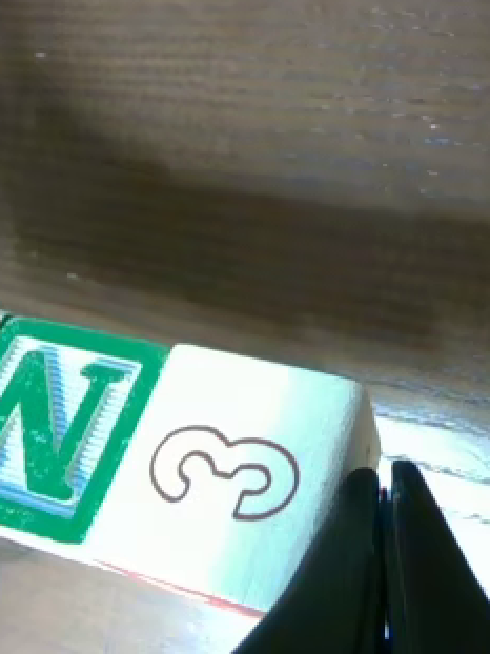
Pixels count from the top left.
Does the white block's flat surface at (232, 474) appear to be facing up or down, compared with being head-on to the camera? up
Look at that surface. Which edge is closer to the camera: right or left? the right edge
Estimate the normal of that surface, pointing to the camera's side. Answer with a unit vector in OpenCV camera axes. x=-0.26, y=-0.42, z=-0.87
